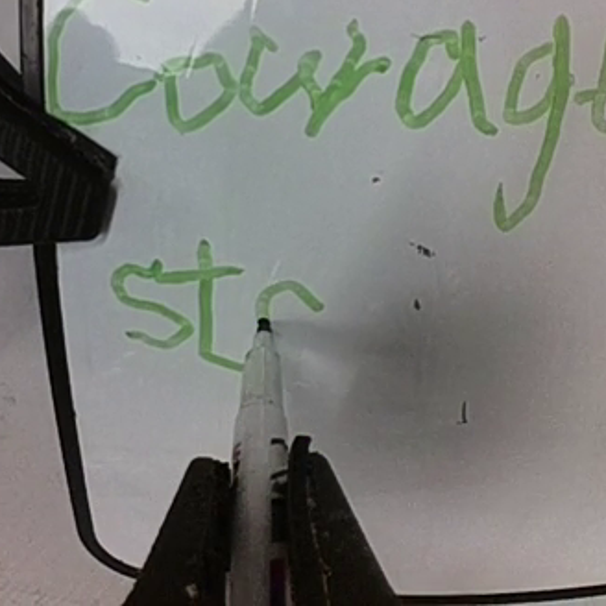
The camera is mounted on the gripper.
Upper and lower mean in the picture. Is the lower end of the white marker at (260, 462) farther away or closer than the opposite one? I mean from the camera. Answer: Closer
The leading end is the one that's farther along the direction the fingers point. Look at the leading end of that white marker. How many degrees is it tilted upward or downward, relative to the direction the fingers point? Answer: 18° downward
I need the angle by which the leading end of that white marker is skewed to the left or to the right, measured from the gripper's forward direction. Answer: 1° to the right
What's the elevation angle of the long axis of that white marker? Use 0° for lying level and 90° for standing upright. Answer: 39°
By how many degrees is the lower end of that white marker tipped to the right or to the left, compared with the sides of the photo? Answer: 1° to the left
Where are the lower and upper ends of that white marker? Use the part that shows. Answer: (257, 605) and (263, 320)
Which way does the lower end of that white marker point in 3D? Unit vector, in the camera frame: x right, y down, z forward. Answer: (0.05, 0.36, -0.93)
